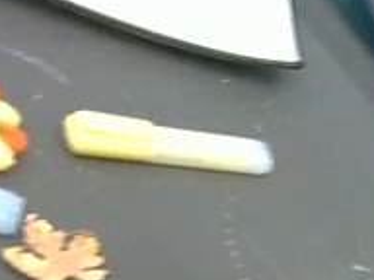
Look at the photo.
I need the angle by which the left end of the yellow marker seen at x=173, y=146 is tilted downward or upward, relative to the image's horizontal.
9 degrees upward
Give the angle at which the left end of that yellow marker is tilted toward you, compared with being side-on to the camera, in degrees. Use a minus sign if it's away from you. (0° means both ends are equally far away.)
20
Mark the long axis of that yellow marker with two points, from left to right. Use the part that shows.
x=65, y=129 and x=272, y=160
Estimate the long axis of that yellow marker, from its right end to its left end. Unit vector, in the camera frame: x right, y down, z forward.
[-0.93, -0.09, -0.35]
